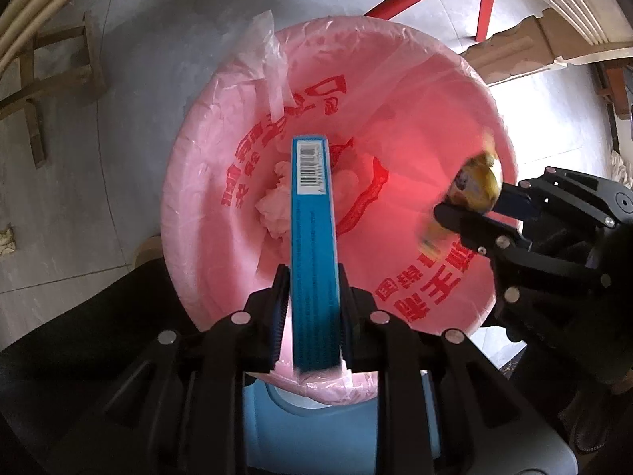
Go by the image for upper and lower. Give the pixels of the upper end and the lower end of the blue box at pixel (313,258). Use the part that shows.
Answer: (309,135) and (317,380)
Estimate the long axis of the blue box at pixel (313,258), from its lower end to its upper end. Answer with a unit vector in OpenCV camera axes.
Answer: x=-0.03, y=-0.94, z=0.35
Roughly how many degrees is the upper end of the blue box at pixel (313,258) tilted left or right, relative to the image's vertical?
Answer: 2 degrees left
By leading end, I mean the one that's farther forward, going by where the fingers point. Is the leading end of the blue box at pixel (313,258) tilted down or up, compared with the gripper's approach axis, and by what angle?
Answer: 48 degrees up
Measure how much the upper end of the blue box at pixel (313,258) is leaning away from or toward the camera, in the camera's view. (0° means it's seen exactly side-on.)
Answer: 20 degrees away
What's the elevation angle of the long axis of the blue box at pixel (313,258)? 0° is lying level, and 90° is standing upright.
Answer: 35 degrees
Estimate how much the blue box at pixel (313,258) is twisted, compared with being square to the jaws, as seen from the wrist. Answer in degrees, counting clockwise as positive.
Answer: -2
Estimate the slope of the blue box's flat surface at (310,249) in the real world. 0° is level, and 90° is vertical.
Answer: 36 degrees
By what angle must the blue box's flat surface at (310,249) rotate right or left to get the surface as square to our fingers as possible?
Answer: turn it 2 degrees left
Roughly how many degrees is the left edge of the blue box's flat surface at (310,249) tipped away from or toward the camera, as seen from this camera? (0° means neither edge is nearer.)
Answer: 2 degrees toward
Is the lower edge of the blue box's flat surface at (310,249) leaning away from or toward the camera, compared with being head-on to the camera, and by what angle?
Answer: 17 degrees toward
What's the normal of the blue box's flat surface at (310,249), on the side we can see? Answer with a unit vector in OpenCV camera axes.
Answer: x=0.05, y=-0.34, z=-0.94
